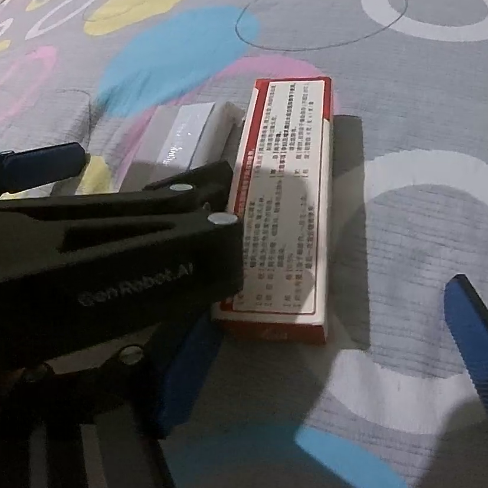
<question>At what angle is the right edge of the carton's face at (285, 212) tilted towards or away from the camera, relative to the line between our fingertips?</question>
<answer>towards the camera by 1 degree</answer>
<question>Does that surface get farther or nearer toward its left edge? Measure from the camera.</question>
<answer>farther</answer>
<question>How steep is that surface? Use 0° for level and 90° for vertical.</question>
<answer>1 degree</answer>
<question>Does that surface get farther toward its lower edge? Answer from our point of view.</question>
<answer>no</answer>
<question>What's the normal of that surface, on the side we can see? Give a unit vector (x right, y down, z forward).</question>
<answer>(-0.24, -0.42, -0.87)</answer>
